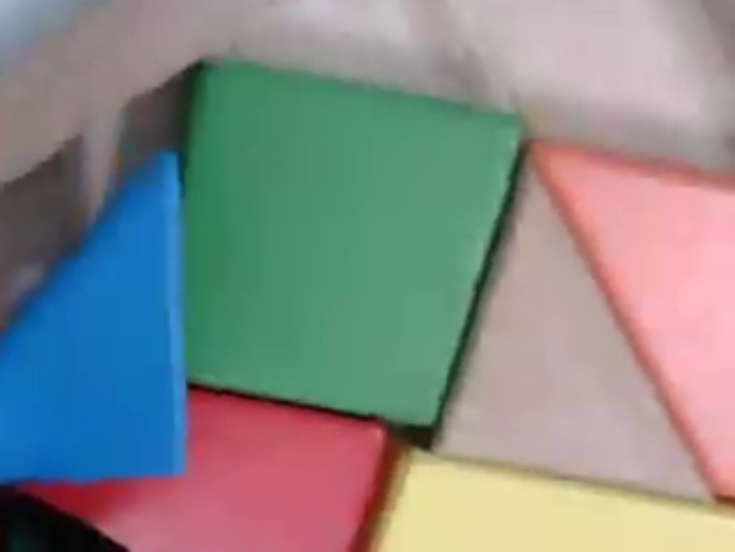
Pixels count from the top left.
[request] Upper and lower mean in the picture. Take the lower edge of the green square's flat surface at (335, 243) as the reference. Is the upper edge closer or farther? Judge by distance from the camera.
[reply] Closer.
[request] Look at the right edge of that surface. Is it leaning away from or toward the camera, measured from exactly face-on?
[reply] Away.
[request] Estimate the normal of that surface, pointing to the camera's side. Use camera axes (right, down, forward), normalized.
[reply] x=0.30, y=0.17, z=-0.94
